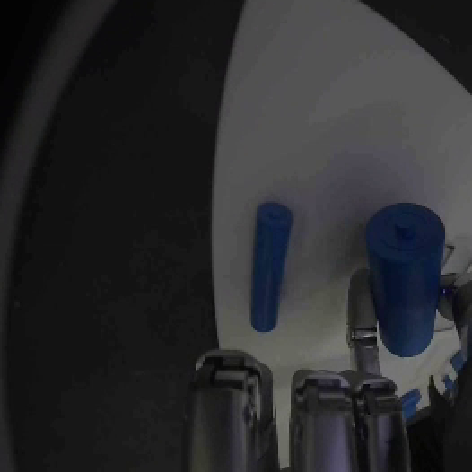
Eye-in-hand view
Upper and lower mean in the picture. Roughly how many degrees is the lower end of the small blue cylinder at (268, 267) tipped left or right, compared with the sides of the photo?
left by 6 degrees
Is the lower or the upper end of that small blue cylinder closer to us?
upper
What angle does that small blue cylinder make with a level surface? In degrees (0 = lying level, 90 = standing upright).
1 degree
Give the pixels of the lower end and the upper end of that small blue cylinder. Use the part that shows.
(263, 331) and (276, 203)
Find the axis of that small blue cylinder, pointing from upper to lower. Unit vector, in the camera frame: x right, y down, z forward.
x=-0.04, y=0.86, z=0.51
